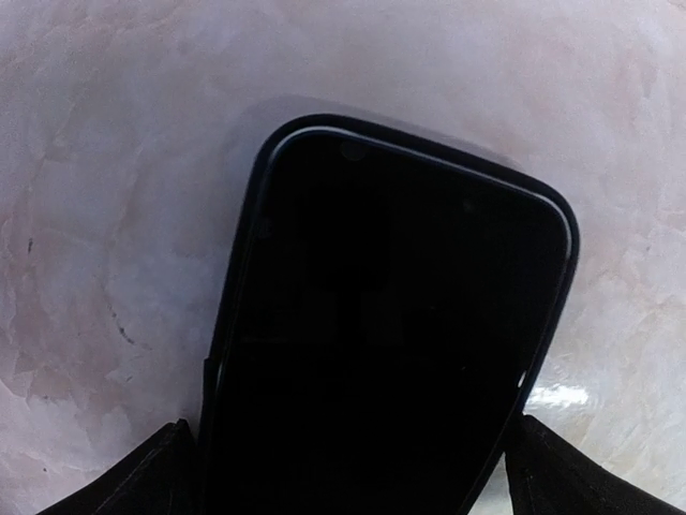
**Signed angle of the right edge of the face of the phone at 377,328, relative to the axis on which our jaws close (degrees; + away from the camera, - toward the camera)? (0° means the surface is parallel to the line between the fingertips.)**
1

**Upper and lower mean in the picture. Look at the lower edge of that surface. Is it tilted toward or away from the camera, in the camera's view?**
away from the camera

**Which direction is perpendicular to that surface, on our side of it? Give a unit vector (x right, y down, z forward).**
x=0.02, y=0.14, z=-0.99

